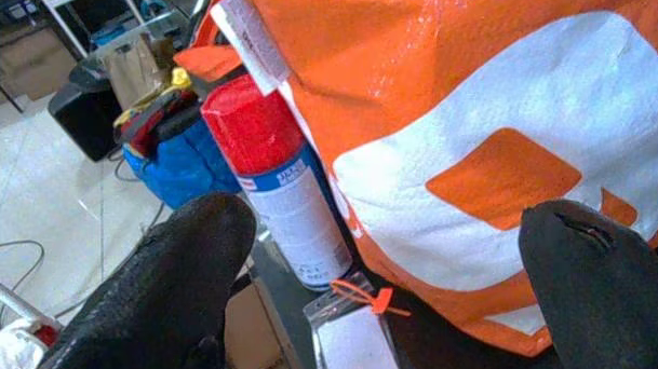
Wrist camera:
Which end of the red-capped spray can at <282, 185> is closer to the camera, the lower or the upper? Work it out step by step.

Ends: lower <335, 284>; upper <228, 82>
Axis, upper to lower (right, down, forward): (0.28, 0.67, 0.69)
Result: the upper end

